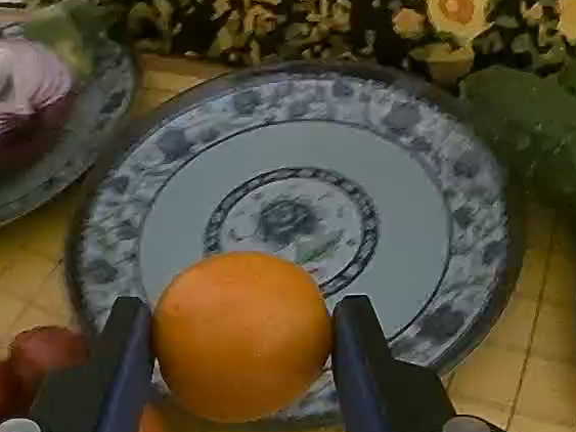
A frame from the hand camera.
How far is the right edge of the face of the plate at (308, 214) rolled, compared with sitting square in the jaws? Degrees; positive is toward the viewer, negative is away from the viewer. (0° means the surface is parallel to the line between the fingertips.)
12
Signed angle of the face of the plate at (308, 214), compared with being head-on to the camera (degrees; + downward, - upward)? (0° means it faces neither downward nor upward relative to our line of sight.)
-38
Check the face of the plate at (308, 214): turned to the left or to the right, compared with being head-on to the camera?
to the left
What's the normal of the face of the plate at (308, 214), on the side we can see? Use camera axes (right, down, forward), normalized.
(-0.15, -0.61, -0.78)
